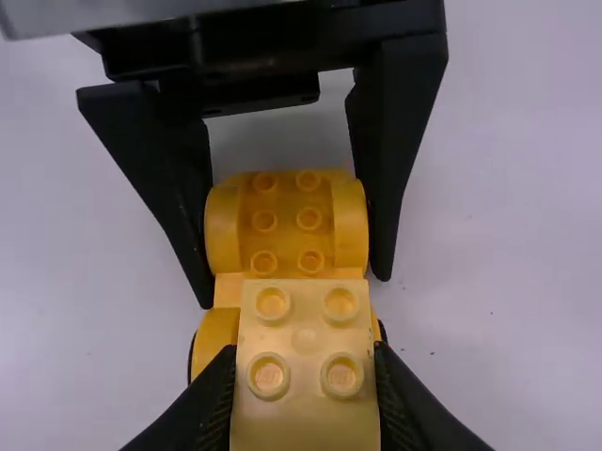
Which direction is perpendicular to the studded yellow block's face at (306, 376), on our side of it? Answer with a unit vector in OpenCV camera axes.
x=-0.03, y=-0.45, z=-0.89

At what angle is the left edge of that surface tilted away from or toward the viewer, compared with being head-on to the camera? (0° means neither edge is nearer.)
1° away

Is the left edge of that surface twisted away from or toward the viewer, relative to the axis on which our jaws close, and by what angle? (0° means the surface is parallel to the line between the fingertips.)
1° away

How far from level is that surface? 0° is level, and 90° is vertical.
1°

